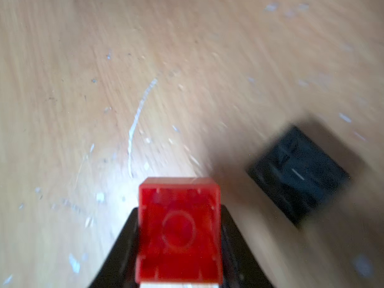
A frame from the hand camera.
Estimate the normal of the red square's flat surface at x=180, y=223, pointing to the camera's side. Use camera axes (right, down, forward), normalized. [0.03, 0.00, -1.00]
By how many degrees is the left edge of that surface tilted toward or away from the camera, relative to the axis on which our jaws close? 3 degrees away from the camera.
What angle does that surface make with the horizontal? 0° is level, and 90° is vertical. 16 degrees.
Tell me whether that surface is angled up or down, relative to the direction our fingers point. Up.
